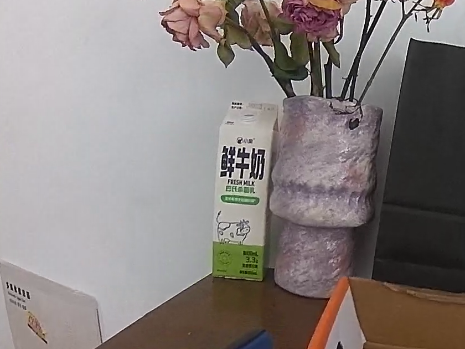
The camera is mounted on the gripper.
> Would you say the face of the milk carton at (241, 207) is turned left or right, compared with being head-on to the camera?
Left.
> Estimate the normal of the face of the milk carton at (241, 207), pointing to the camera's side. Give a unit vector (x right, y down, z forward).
[-0.23, 0.07, -0.97]
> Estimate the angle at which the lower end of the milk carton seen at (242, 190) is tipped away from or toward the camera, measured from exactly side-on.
7 degrees away from the camera.
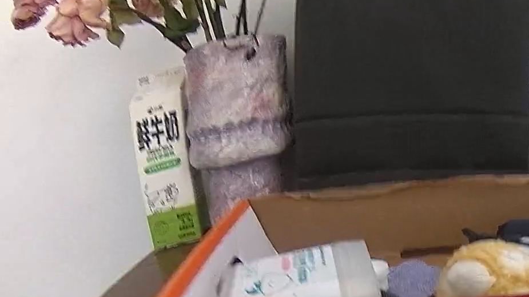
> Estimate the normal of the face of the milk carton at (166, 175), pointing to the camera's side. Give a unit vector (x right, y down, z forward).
[-0.06, 0.08, -1.00]
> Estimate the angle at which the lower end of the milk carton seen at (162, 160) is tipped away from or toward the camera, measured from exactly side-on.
1 degree away from the camera.
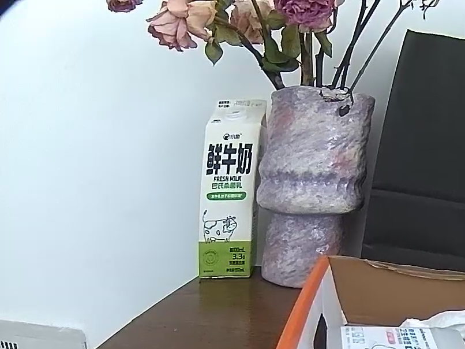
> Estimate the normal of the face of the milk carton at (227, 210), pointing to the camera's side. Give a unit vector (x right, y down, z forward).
[-0.20, 0.03, -0.98]
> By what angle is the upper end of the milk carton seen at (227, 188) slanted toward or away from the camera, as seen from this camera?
3 degrees toward the camera.
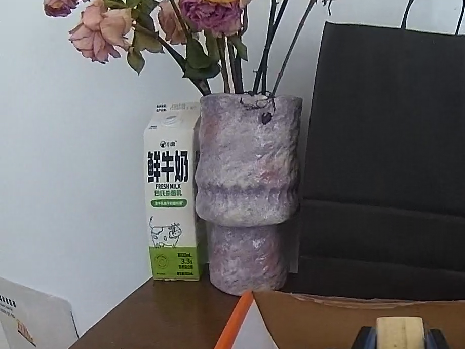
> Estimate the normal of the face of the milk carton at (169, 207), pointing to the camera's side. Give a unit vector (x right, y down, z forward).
[-0.16, 0.14, -0.98]
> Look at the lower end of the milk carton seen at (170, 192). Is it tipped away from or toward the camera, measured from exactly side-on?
Away from the camera.
